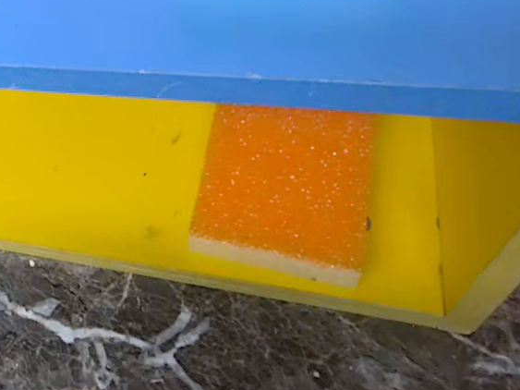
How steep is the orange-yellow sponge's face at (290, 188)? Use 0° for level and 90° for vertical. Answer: 3°.
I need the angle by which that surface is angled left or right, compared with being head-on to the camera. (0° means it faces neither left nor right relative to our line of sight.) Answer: Right by 9°.
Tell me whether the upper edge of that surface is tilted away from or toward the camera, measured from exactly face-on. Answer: Away from the camera.
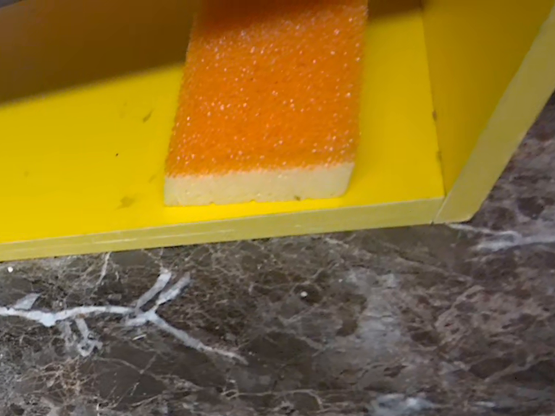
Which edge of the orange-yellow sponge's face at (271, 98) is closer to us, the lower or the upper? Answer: The lower edge.
